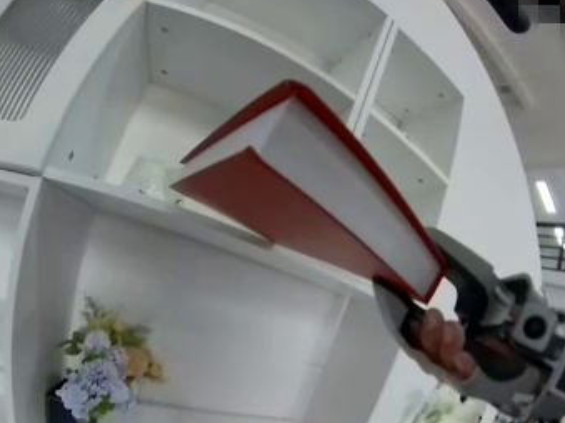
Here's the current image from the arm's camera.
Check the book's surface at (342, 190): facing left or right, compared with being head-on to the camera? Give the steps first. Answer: Normal (right, down, forward): x=0.45, y=0.16, z=-0.88
Result: right
